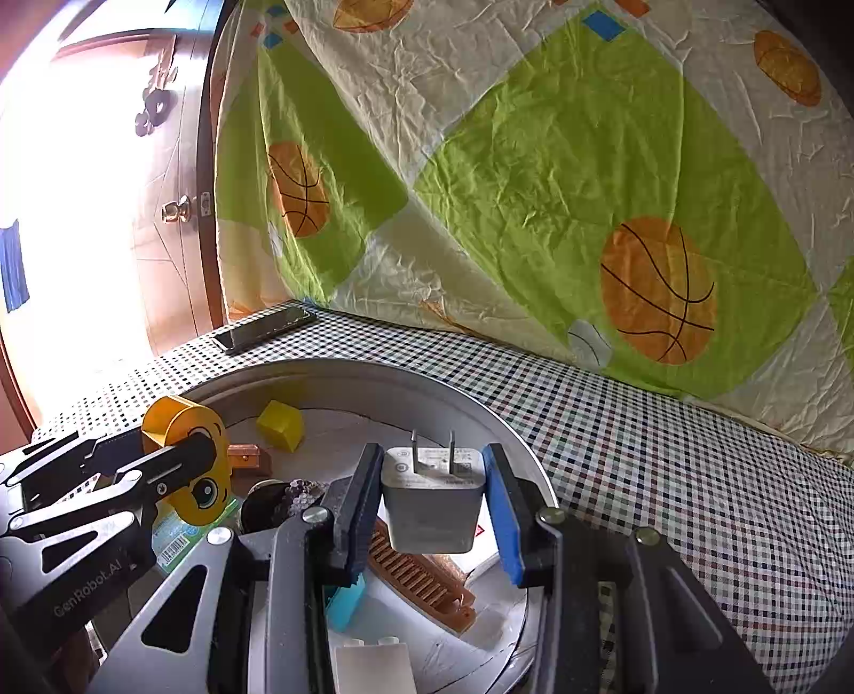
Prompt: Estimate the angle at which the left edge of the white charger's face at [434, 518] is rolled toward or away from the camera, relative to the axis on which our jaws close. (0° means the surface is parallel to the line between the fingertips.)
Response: 1° away

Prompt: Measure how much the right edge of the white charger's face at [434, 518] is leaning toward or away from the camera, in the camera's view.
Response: 1° toward

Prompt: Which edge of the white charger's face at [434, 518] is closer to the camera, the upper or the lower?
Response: upper

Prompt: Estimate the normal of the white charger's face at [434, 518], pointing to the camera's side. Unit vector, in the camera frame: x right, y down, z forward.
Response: [-0.03, 0.09, -1.00]

